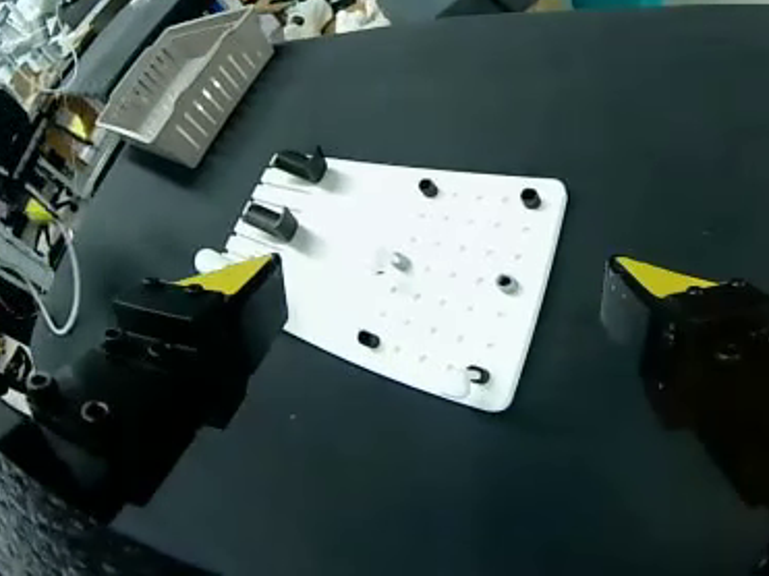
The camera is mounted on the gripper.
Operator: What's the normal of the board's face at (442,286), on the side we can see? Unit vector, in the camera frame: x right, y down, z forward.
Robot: [-0.50, -0.30, -0.81]
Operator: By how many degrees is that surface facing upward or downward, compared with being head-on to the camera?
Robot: upward by 19 degrees
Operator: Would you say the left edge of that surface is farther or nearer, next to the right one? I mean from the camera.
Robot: farther
